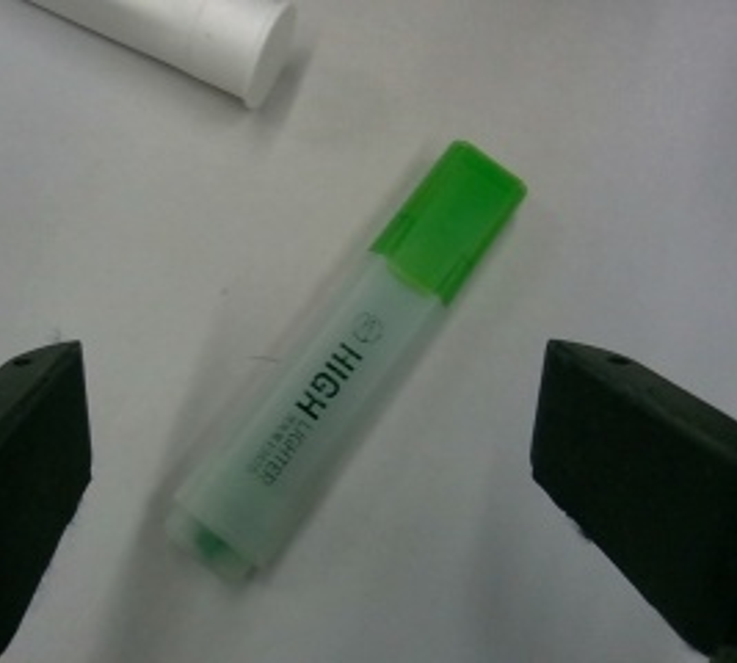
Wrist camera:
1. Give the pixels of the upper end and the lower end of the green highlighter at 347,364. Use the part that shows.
494,160 and 202,561
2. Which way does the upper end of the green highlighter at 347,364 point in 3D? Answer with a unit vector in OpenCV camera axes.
[0.56, -0.78, 0.29]
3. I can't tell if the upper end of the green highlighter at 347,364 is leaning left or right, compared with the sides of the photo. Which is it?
right
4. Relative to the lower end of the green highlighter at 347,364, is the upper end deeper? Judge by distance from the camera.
yes
